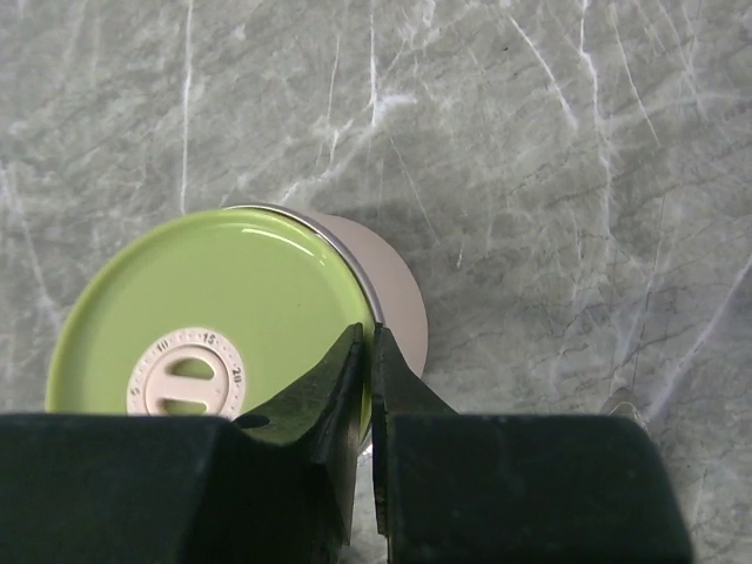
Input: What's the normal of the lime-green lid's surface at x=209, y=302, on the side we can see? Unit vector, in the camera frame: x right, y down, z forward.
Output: (-0.22, -0.16, -0.96)
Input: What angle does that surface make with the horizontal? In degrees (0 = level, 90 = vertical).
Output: 16 degrees
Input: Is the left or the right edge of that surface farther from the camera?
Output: The left edge
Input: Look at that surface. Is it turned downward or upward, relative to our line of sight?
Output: Upward
